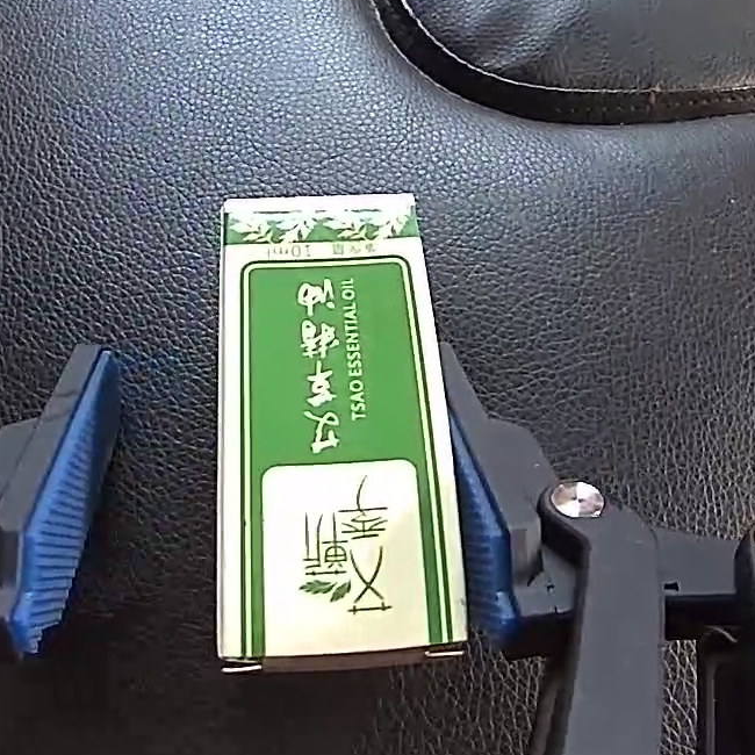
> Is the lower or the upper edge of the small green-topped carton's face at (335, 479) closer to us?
Lower
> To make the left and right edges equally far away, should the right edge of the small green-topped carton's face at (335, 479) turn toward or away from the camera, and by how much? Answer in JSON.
{"turn": "toward", "degrees": 1}
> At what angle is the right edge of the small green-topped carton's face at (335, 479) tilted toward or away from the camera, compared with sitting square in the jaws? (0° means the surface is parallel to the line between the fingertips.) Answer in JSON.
{"direction": "toward", "degrees": 5}
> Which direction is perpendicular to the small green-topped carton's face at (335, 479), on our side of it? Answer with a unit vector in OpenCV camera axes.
(0.06, -0.41, -0.91)
